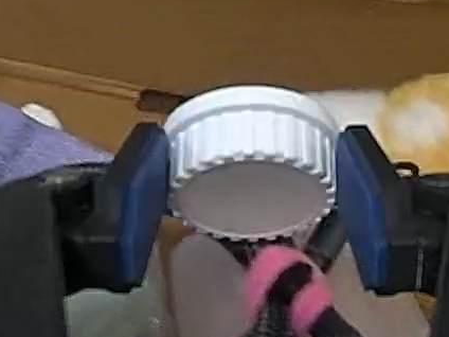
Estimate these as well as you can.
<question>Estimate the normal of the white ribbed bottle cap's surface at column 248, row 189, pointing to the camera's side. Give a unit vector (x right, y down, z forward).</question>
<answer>(0.02, 0.69, -0.72)</answer>
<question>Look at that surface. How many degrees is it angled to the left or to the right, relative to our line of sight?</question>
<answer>3 deg right</answer>
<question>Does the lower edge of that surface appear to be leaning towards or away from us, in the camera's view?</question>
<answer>away</answer>
